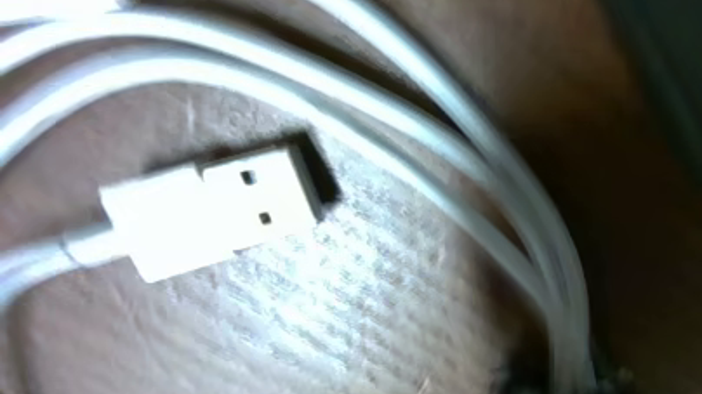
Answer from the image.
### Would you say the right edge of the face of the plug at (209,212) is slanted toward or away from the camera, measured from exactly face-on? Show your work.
Normal (right, down, forward): [-0.29, 0.33, -0.90]
Result: Toward.

